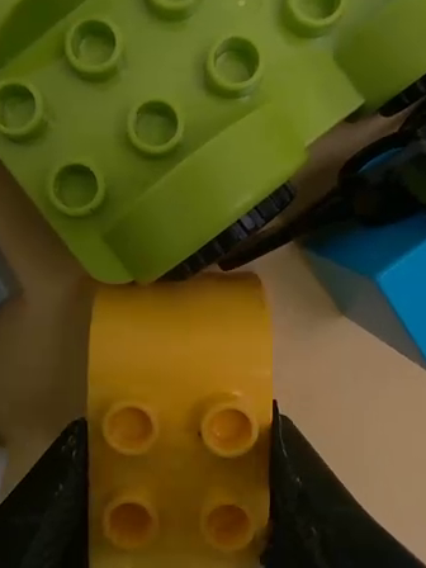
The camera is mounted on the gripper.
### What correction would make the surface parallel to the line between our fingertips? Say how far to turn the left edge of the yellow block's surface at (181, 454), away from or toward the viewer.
turn it 1° toward the viewer

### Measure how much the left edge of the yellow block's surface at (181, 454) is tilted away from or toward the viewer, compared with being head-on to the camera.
1° toward

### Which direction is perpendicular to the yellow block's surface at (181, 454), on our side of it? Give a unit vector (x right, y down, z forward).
[0.08, 0.03, -1.00]

